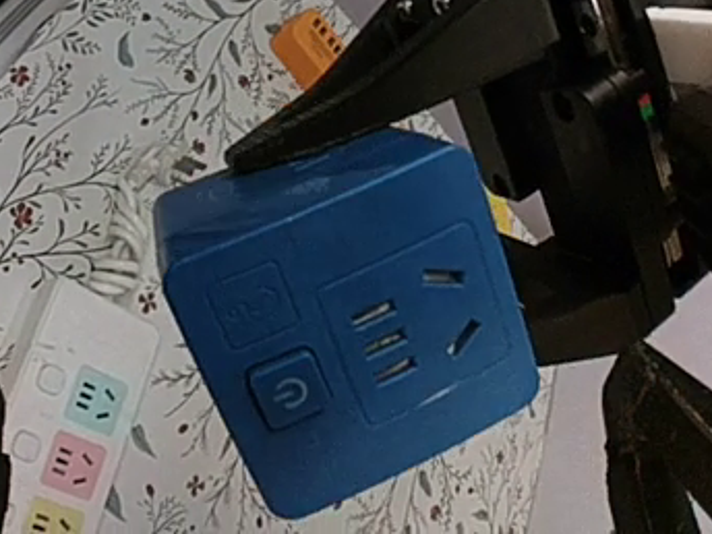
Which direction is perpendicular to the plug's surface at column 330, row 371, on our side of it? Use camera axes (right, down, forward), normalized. x=0.31, y=0.26, z=-0.91
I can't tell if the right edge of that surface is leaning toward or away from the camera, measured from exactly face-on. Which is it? away from the camera
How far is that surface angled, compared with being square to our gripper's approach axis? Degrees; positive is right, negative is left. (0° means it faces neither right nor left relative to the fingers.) 15
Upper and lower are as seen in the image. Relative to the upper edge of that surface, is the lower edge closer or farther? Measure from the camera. farther
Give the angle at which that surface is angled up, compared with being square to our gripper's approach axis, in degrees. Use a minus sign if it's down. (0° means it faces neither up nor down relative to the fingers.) 27
